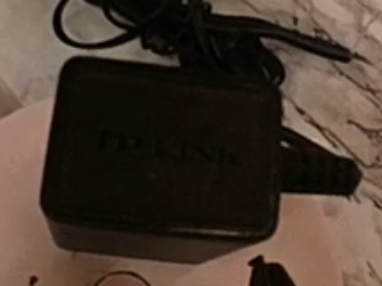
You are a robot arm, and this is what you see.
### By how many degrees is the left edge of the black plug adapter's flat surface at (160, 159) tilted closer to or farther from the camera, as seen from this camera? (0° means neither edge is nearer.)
7 degrees closer to the camera

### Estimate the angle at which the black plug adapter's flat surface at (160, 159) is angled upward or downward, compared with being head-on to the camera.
8 degrees upward

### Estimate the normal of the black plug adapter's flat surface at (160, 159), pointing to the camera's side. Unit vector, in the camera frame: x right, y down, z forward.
x=0.17, y=-0.16, z=-0.97

